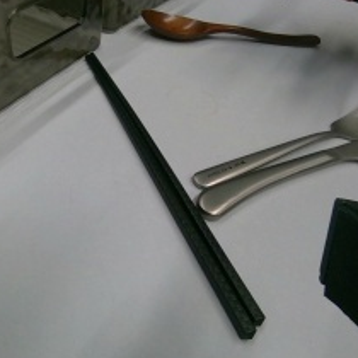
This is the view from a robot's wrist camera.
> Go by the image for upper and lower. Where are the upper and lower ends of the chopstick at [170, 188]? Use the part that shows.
[90, 53] and [256, 335]
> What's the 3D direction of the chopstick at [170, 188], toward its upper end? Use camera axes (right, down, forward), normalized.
(-0.43, -0.70, 0.57)
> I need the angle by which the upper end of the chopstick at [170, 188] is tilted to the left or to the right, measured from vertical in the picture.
to the left by 30 deg
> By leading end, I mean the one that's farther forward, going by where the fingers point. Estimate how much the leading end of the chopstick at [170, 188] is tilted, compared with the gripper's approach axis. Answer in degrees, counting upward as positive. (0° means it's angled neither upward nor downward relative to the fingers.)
31
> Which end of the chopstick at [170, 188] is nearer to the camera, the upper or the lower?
the lower end
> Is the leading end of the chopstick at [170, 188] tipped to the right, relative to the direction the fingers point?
no
